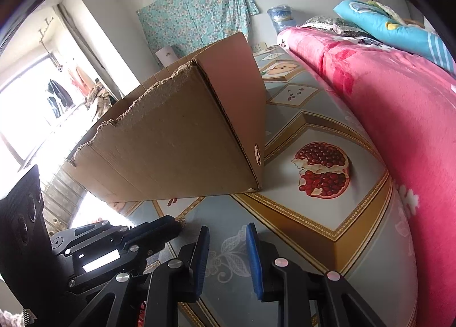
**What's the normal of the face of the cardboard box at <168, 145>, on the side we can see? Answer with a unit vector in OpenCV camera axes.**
x=-0.15, y=0.74, z=-0.66

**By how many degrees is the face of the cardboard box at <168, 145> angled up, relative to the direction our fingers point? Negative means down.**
-42

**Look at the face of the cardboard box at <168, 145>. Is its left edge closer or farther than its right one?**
farther

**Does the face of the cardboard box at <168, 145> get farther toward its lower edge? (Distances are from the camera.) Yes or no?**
yes

